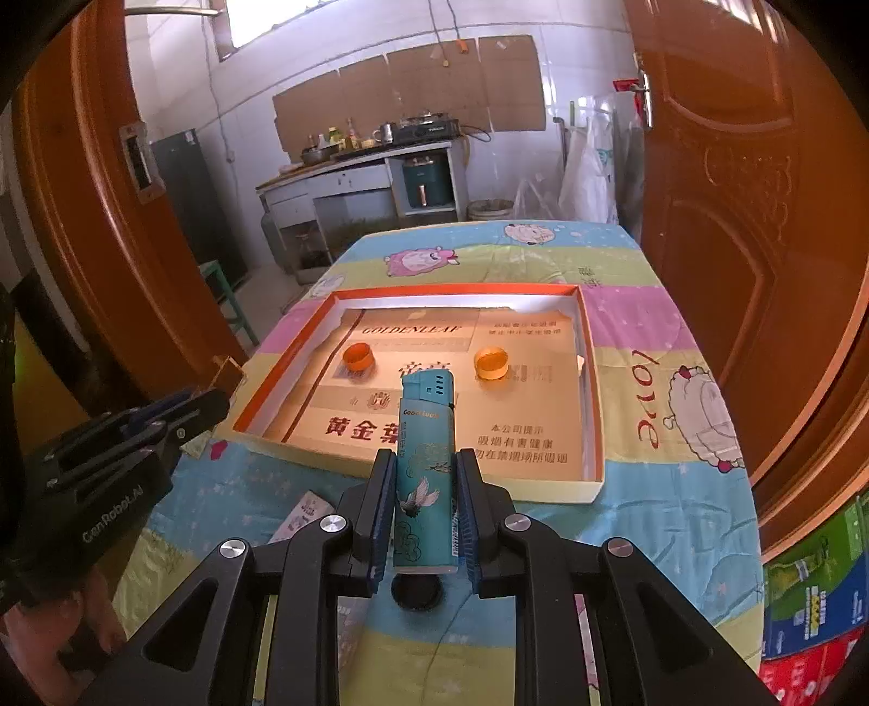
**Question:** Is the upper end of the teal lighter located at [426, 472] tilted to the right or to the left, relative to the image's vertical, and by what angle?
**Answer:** right by 2°

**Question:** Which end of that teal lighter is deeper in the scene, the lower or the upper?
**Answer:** upper

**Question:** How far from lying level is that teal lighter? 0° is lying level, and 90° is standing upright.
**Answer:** 8°

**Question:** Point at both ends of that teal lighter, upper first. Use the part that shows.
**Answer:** [429, 368] and [423, 575]

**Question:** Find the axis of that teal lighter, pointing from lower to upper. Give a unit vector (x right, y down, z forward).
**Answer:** [0.01, -0.75, 0.67]

